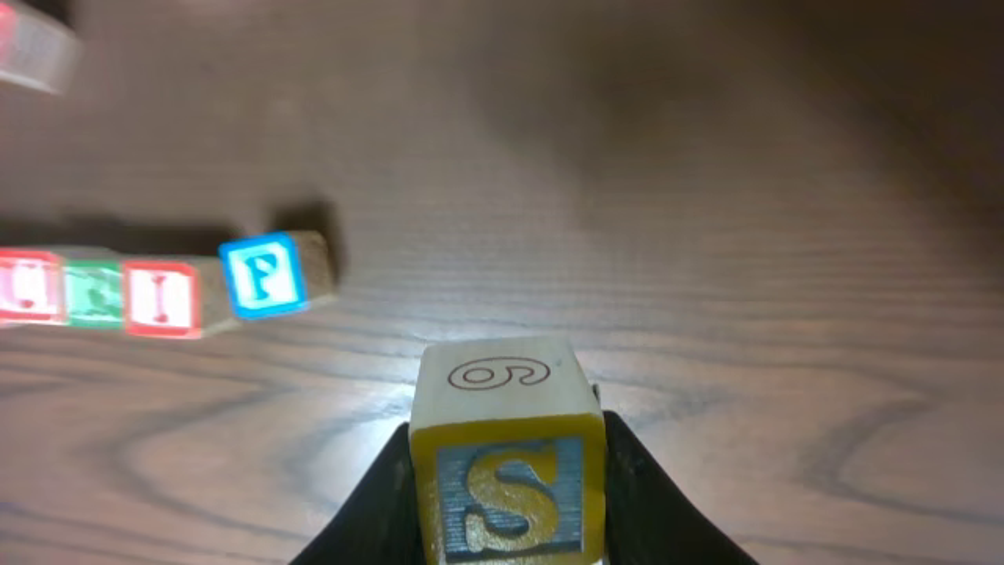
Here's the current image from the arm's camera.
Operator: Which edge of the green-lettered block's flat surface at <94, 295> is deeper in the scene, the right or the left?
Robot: the left edge
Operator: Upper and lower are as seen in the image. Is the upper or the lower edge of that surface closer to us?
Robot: the upper edge
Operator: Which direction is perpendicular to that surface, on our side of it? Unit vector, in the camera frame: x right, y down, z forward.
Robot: x=-0.09, y=0.11, z=-0.99
